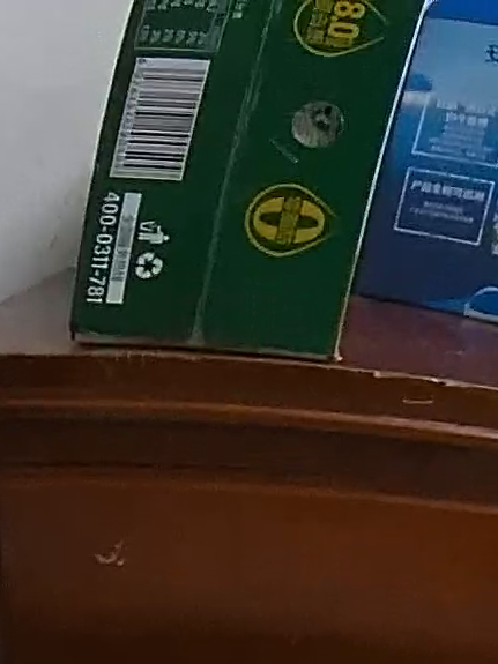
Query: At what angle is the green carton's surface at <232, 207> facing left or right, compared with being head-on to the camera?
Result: left by 5 degrees
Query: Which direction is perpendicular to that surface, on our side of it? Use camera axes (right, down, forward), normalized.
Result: [-0.06, 0.14, -0.99]
